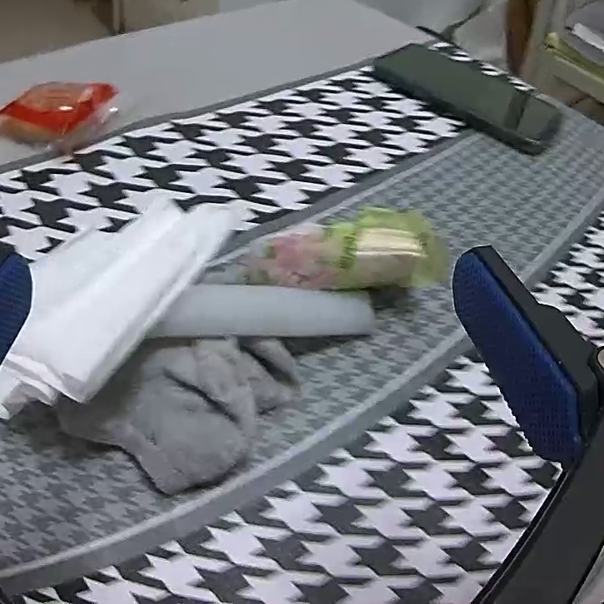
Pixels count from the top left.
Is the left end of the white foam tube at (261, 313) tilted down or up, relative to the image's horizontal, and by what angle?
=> 2° up
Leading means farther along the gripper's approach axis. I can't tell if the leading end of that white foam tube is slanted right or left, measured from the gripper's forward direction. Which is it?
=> Right
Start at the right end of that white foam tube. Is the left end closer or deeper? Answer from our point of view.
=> Closer
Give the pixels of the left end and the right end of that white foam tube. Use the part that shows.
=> (148, 306) and (374, 313)
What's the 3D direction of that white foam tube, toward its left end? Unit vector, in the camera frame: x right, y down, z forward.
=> [-0.86, -0.02, -0.50]
